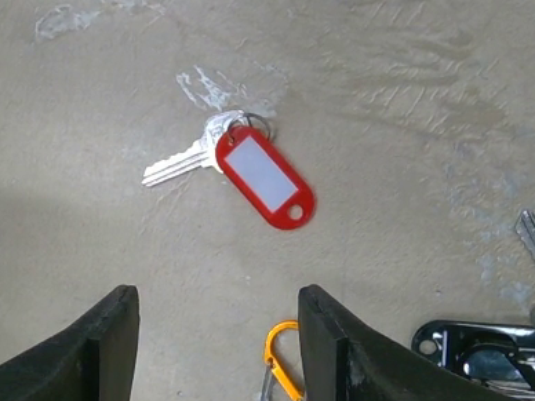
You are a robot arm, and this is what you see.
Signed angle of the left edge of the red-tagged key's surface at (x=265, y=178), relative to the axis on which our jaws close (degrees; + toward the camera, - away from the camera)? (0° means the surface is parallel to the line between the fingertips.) -14
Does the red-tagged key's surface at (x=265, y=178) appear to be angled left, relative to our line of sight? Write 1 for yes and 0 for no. 1
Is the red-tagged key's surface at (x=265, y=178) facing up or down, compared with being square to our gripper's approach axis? up
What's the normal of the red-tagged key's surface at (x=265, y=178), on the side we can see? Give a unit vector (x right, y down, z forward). [-0.16, 0.06, -0.99]
